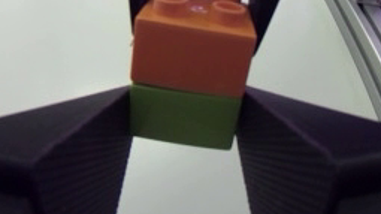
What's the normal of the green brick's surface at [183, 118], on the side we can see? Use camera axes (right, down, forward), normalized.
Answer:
(-0.08, 0.55, -0.83)
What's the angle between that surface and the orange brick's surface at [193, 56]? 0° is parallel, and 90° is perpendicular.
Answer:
1°
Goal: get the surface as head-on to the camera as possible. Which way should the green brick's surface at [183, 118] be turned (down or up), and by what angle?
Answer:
turn it 36° up
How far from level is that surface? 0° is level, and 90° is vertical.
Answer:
71°
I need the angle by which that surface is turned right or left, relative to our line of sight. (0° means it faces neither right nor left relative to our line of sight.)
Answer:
7° left
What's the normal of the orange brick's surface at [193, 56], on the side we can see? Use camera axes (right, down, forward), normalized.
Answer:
(-0.06, 0.55, -0.83)
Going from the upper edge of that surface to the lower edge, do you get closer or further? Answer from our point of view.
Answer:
further
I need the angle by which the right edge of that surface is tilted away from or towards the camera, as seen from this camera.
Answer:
3° towards
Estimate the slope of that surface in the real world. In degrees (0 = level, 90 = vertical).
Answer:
71°
